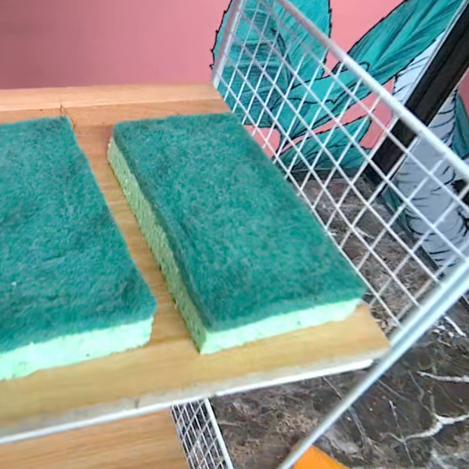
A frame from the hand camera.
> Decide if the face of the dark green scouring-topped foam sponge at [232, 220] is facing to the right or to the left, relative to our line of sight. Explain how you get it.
Normal (right, down, forward): (0.27, -0.69, -0.67)
Result: To the right.
